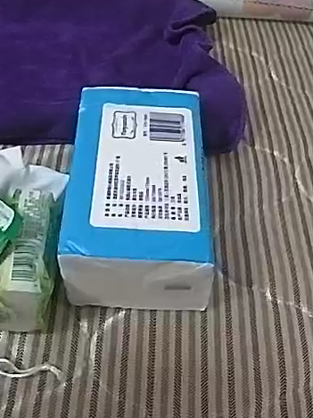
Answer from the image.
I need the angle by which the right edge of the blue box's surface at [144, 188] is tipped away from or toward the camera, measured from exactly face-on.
away by 5°
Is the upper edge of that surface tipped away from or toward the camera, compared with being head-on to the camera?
away
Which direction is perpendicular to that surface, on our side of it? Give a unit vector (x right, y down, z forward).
x=0.08, y=-0.65, z=-0.76
